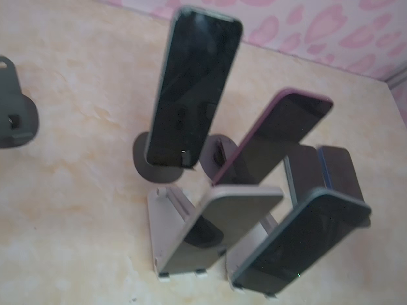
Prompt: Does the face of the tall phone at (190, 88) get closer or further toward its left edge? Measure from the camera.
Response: closer

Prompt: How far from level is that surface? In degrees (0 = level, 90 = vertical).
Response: 55°

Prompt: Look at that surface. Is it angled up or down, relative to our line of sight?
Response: down

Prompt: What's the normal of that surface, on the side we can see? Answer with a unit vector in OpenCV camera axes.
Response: x=0.39, y=0.45, z=-0.80

